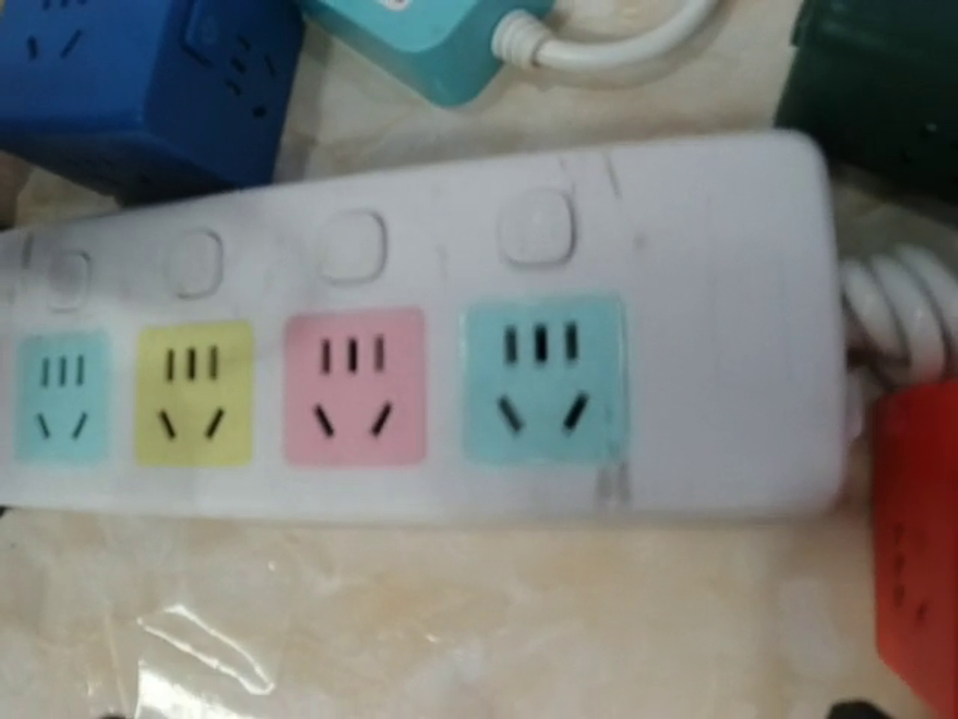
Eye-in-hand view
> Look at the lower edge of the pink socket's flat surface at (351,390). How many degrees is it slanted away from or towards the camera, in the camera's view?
towards the camera by 4°
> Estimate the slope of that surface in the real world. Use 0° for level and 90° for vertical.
4°
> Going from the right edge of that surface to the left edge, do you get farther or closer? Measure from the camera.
farther
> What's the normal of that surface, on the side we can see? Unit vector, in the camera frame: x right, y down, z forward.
x=-0.30, y=-0.10, z=-0.95
